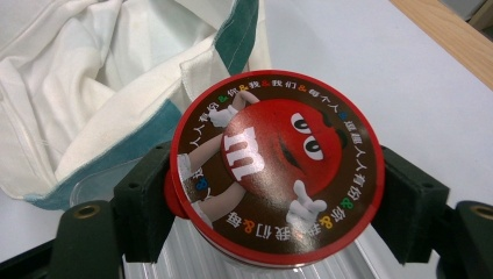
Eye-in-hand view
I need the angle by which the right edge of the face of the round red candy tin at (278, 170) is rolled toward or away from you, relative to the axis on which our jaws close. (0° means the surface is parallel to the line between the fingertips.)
1 degree away from me
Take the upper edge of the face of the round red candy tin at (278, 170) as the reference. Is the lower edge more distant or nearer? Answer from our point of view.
nearer
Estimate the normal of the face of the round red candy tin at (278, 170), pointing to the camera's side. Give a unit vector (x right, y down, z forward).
(0.02, -0.43, -0.90)
